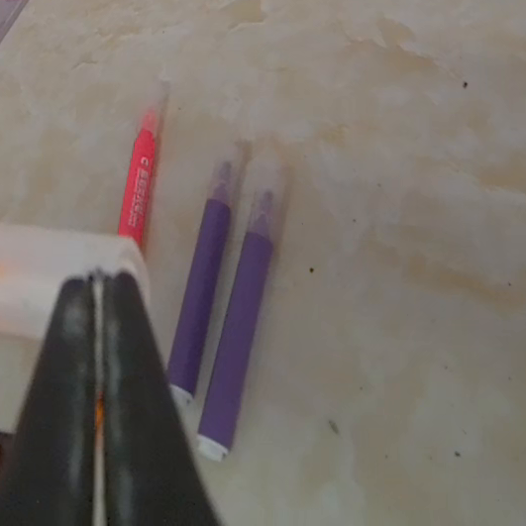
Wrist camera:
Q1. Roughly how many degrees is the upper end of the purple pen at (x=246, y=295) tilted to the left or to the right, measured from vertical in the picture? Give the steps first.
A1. Ends: upper (x=277, y=152); lower (x=210, y=459)
Result: 12° right

